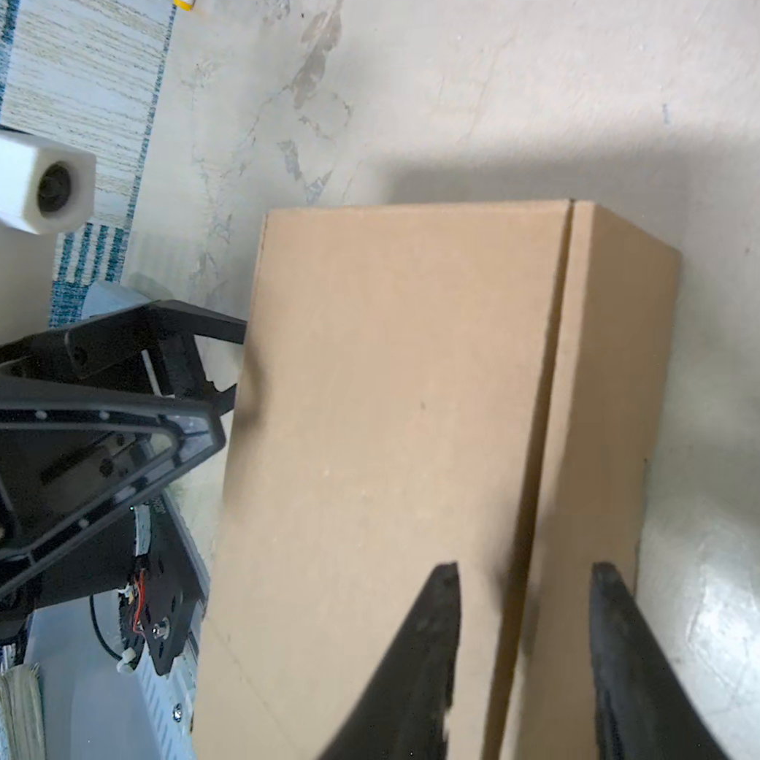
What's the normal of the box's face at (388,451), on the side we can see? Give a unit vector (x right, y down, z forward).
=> (-0.80, -0.03, -0.60)
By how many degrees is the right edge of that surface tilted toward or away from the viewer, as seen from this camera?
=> 52 degrees toward the viewer.
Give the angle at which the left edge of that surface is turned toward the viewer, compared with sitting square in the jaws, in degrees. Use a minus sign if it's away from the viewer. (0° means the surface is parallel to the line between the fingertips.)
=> -37
